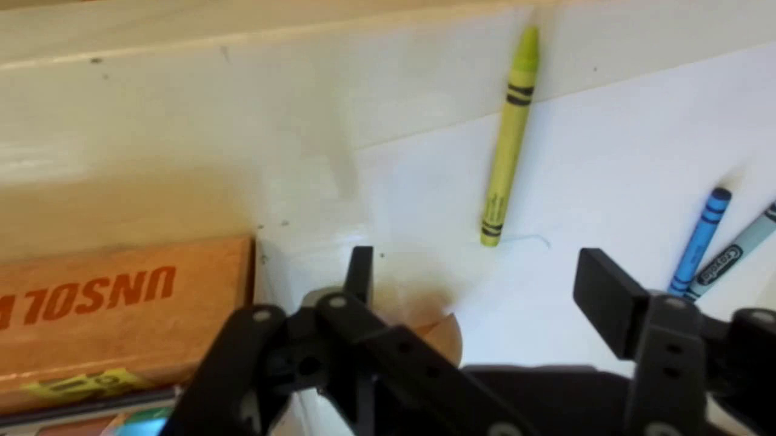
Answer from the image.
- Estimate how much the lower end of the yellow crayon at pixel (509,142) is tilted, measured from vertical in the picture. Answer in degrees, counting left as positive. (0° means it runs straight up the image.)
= 11
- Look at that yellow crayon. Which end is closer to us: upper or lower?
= upper
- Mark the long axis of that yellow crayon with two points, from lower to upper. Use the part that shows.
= (488,246) and (532,26)
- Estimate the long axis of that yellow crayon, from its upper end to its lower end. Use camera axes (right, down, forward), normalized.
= [0.00, 0.76, 0.65]
